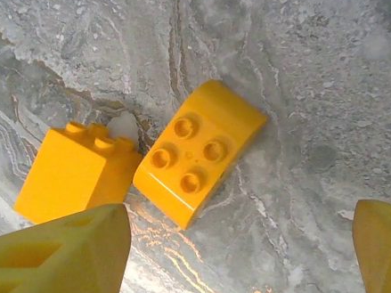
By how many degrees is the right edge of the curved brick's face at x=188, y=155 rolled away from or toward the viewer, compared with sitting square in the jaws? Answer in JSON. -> {"direction": "toward", "degrees": 9}
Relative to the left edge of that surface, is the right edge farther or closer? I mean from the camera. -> closer
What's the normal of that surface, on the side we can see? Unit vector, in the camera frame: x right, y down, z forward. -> (-0.29, -0.05, -0.96)
